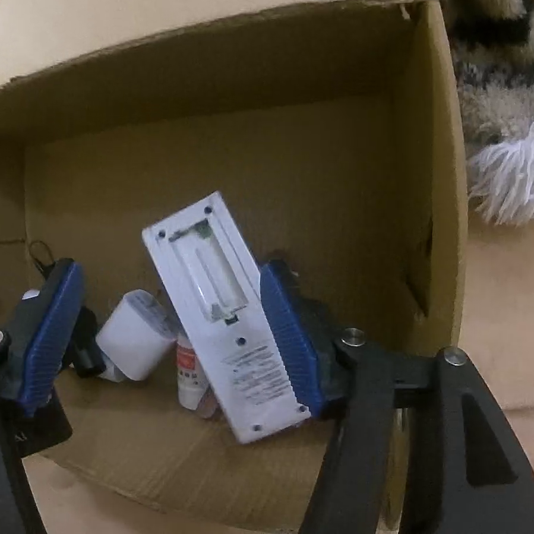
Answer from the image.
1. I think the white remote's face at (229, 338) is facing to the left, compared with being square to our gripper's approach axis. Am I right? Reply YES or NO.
YES
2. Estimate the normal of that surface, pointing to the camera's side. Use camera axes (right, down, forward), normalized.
(-0.04, -0.04, -1.00)
